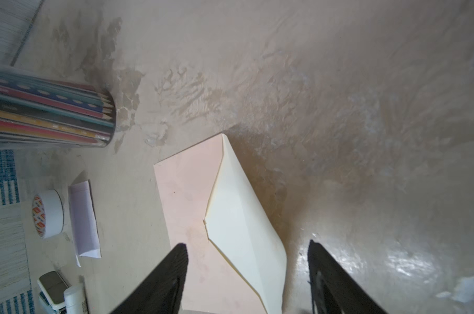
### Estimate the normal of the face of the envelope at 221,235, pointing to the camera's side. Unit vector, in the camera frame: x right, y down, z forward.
x=-0.52, y=0.06, z=-0.85

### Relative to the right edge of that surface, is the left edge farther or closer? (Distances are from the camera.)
farther

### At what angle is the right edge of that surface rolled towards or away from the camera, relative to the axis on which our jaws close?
28° towards

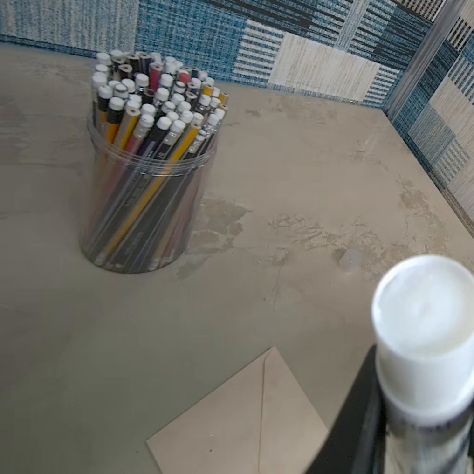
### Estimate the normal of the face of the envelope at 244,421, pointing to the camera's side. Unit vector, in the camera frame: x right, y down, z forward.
x=0.21, y=-0.57, z=-0.79

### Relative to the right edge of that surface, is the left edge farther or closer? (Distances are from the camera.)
closer

